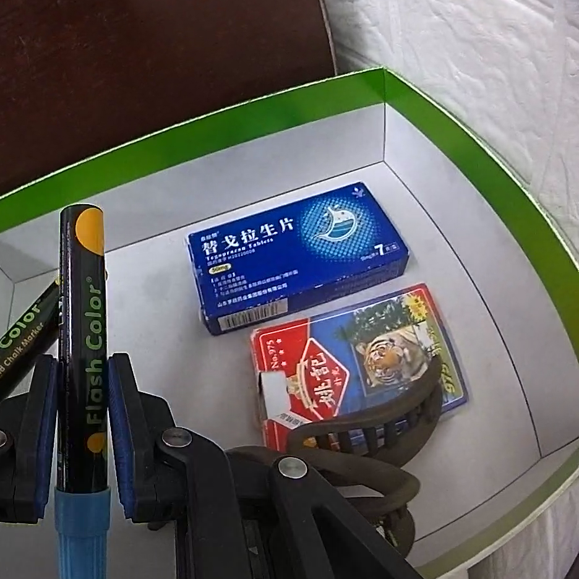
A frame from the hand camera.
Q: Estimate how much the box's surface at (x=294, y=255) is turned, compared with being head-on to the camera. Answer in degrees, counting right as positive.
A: -2
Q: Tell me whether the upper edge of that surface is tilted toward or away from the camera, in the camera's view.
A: away from the camera
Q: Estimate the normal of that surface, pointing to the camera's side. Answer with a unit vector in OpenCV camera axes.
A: x=-0.02, y=-0.54, z=-0.84
